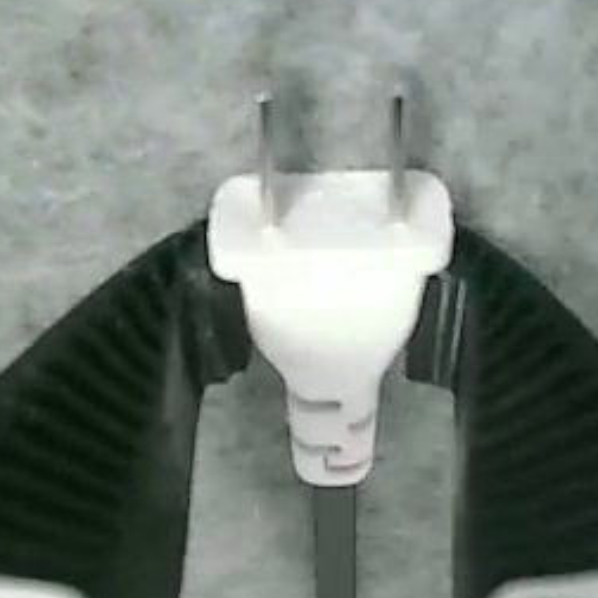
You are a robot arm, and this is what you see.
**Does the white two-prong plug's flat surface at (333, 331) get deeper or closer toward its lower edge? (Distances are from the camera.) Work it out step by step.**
Normal (right, down, forward): [0.00, 0.60, -0.80]
Result: deeper

